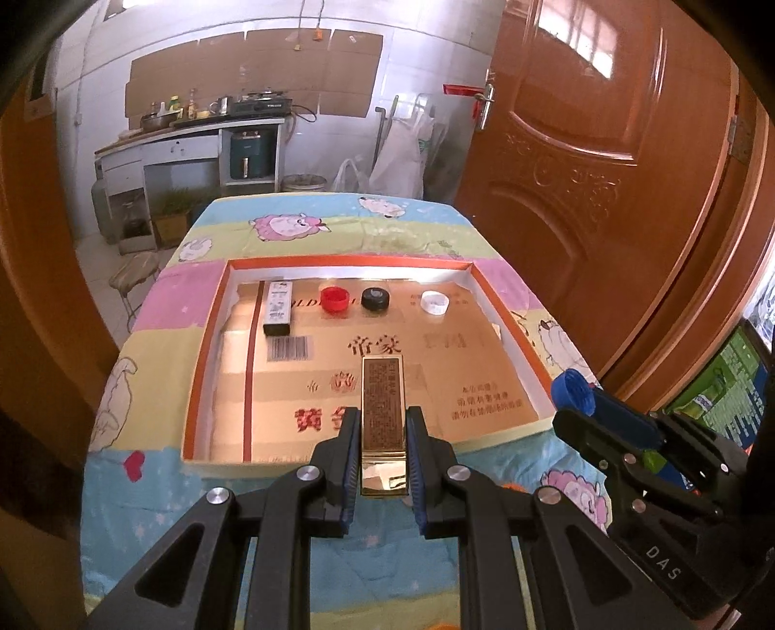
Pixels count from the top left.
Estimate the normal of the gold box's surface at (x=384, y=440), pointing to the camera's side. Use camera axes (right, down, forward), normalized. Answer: (0.07, -0.56, -0.83)
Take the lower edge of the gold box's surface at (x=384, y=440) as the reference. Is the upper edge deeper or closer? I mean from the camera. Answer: Deeper
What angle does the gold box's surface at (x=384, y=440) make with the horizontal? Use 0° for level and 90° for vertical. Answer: 16°
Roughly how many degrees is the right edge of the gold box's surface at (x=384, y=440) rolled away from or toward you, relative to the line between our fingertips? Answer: Away by 3°
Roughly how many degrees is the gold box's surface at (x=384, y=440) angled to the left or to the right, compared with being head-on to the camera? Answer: Right by 4°
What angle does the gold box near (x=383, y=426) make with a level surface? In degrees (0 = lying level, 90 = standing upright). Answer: 14°
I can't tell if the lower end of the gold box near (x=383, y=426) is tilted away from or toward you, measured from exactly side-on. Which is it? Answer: Toward
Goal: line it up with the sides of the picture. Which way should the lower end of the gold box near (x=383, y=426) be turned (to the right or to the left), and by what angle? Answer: 0°
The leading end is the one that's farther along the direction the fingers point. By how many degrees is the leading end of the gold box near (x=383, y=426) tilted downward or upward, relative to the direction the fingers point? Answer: Up by 45°
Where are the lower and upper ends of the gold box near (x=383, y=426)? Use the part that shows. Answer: (x=383, y=496) and (x=383, y=355)
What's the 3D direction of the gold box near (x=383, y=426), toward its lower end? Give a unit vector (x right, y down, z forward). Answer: (0.01, 0.82, -0.57)
